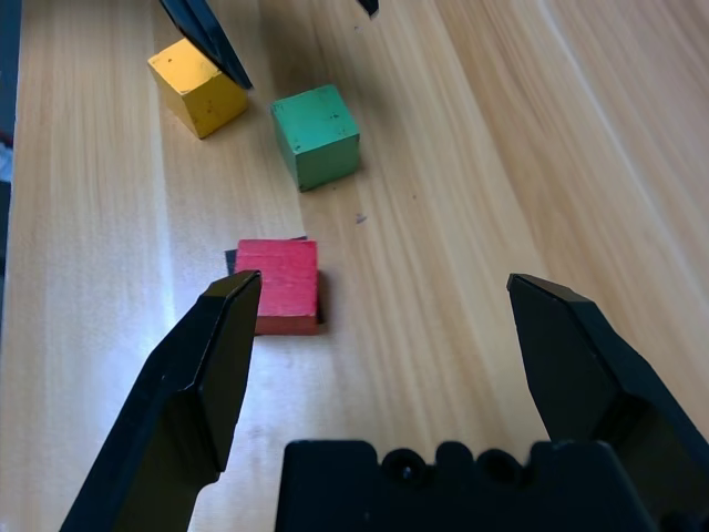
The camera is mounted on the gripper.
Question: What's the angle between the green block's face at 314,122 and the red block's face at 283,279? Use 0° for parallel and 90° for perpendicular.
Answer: 0°

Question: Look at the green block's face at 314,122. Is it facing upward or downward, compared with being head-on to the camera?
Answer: up

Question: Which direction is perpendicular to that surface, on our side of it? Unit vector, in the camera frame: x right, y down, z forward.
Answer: (0.07, -0.37, -0.93)

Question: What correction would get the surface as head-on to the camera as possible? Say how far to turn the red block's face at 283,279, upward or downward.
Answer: turn it down by 20°

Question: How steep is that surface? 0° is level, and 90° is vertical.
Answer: 1°

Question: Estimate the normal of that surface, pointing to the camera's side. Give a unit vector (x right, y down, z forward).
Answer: (0.07, -0.38, -0.92)

